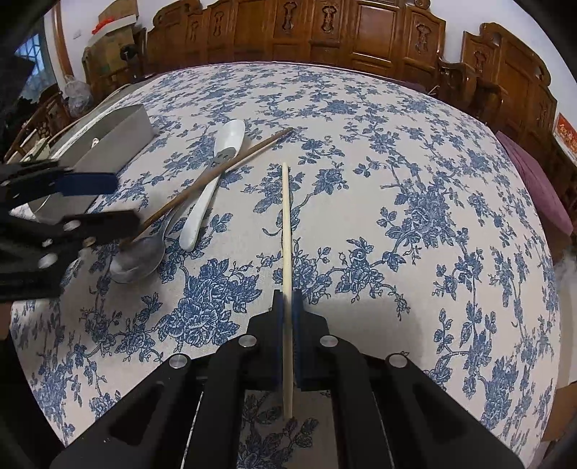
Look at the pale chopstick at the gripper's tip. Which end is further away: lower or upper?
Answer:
The upper end
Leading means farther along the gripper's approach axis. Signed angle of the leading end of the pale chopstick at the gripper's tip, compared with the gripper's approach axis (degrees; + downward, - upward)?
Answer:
-41
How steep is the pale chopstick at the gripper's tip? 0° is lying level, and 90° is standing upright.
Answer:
2 degrees
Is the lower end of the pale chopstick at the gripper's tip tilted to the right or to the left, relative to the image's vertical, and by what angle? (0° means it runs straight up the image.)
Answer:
1 degree to the right
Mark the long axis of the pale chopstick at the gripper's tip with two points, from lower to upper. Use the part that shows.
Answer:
289,419 and 285,162
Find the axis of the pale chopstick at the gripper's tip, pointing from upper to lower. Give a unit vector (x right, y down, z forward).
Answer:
(0.02, 0.81, -0.59)
